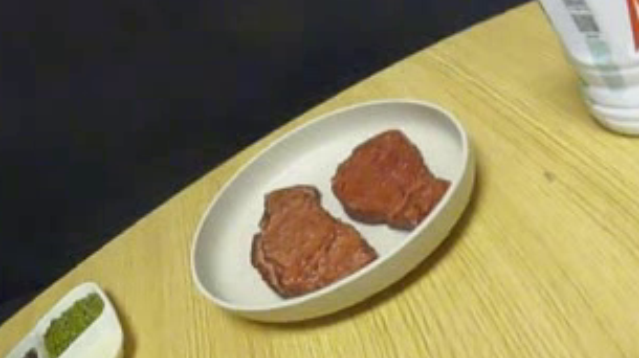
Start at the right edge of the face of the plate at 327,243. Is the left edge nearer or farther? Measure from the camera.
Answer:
farther
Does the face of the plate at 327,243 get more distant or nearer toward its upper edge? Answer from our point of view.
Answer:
more distant
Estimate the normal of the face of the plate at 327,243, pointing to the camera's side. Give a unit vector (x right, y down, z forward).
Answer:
(-0.53, -0.69, -0.50)
